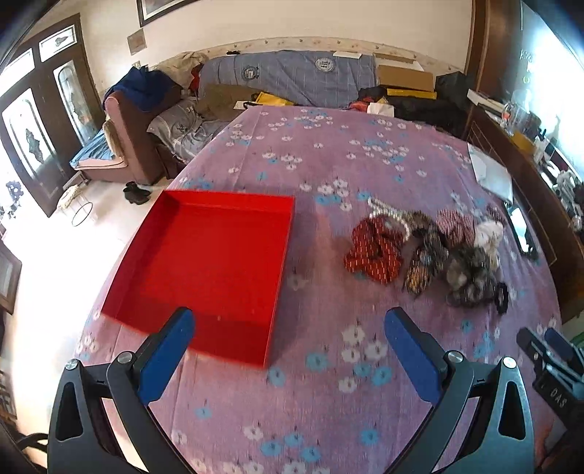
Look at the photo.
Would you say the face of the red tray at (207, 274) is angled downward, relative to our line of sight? no
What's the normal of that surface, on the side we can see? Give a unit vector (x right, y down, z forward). x=0.01, y=-0.60, z=-0.80
